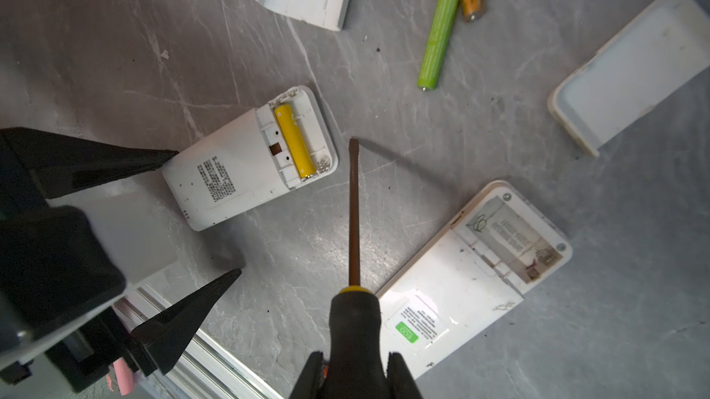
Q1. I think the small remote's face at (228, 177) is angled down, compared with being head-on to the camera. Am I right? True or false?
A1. True.

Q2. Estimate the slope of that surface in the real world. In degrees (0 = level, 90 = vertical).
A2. 3 degrees.

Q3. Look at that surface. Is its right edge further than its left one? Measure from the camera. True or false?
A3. False.

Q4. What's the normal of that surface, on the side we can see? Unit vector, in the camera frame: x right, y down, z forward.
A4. x=-0.25, y=0.20, z=-0.95

